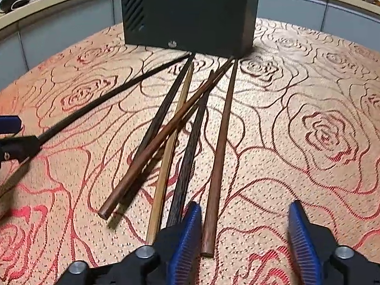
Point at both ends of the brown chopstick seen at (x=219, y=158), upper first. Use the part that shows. (x=236, y=59) and (x=206, y=256)
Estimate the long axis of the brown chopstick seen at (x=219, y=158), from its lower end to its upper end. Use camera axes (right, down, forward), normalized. [0.20, -0.65, 0.73]
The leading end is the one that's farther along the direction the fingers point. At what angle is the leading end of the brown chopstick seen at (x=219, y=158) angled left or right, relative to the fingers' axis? Right by 2°
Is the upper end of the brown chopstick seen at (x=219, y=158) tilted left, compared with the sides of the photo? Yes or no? No
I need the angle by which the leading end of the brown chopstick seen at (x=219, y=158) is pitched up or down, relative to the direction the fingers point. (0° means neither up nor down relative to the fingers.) Up by 28°
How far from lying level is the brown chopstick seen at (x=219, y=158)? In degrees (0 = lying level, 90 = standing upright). 1°
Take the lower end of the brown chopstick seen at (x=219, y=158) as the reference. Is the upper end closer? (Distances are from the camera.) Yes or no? No
